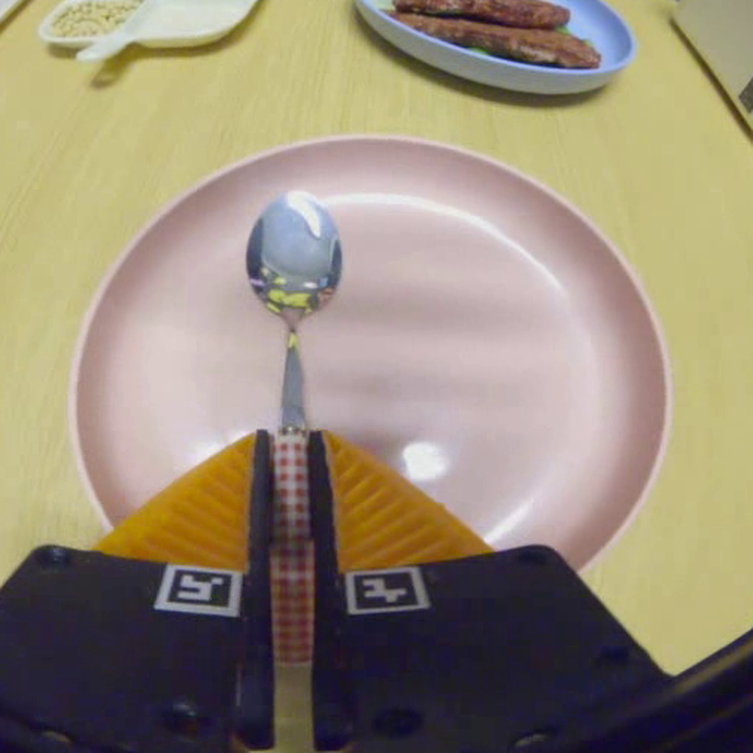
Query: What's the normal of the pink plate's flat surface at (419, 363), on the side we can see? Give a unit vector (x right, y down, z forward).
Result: x=0.15, y=-0.21, z=-0.97
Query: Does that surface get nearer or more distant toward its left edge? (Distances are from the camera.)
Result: Nearer.
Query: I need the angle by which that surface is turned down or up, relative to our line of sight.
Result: Up by 14 deg.
